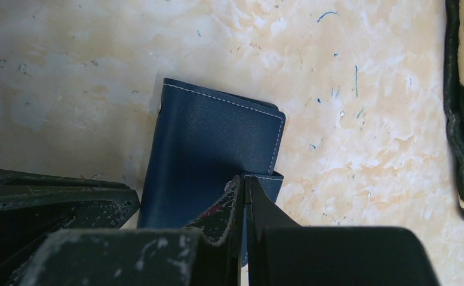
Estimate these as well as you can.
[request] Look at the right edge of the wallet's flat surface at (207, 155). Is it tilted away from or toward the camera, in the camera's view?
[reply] away
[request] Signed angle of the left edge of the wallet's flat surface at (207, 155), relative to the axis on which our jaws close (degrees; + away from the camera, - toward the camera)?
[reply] -22
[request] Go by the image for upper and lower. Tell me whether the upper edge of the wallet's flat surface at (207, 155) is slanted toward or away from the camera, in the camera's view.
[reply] toward
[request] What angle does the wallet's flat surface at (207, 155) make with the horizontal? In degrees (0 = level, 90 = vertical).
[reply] 3 degrees
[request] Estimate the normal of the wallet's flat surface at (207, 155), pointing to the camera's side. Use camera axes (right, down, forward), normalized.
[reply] (0.31, 0.19, -0.93)
